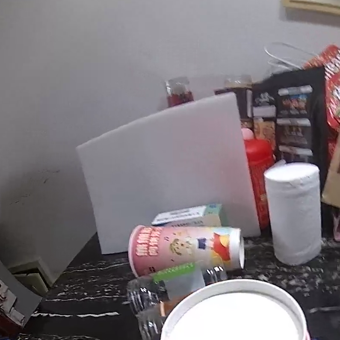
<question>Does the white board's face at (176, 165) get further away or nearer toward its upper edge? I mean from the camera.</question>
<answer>nearer</answer>
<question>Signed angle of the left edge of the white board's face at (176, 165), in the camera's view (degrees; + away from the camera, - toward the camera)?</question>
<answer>25</answer>
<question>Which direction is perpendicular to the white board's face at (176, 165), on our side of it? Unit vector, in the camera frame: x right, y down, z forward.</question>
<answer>(-0.43, 0.23, -0.87)</answer>
